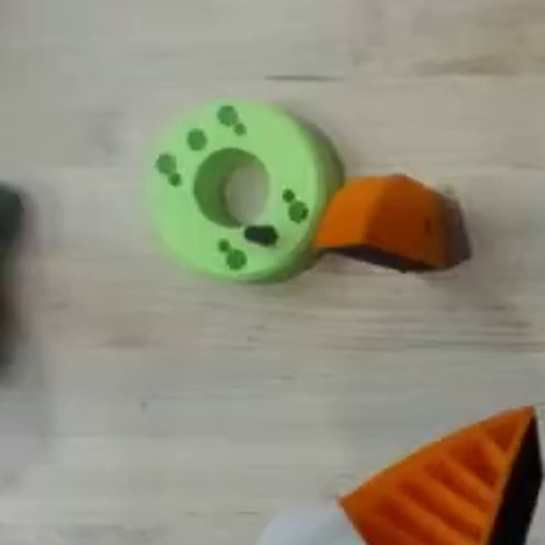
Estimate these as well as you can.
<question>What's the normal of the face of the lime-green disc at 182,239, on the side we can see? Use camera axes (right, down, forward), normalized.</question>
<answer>[-0.52, -0.10, -0.85]</answer>
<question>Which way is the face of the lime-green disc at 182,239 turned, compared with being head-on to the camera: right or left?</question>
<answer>left</answer>
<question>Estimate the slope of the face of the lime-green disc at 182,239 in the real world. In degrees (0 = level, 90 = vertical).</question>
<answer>0 deg</answer>
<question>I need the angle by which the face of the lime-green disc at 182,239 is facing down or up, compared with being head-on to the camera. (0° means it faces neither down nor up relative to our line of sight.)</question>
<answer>up by 9 deg</answer>
